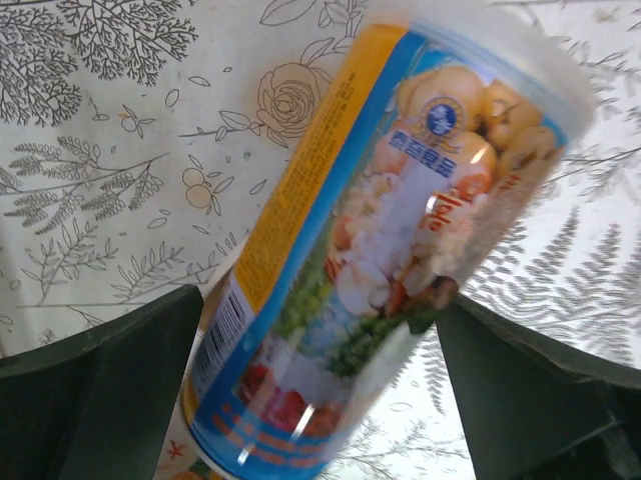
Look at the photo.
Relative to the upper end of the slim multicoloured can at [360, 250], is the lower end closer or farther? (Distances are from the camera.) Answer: farther
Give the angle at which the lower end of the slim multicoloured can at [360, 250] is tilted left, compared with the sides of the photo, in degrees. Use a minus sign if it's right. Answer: 32
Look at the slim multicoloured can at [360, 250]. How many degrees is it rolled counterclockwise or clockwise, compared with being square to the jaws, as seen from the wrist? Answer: clockwise by 33 deg
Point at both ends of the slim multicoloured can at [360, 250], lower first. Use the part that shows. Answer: [218, 474] and [509, 14]
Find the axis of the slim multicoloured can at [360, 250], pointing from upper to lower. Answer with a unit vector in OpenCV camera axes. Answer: [-0.49, 0.83, 0.28]
